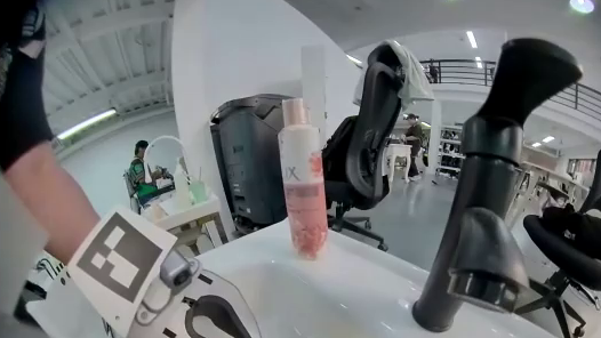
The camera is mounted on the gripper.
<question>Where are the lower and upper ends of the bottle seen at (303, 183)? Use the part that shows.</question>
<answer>(315, 258) and (292, 99)</answer>
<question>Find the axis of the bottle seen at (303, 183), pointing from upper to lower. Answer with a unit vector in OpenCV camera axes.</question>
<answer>x=0.14, y=0.99, z=0.02</answer>
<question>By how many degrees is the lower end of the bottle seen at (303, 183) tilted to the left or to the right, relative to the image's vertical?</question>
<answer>To the right by 8 deg</answer>
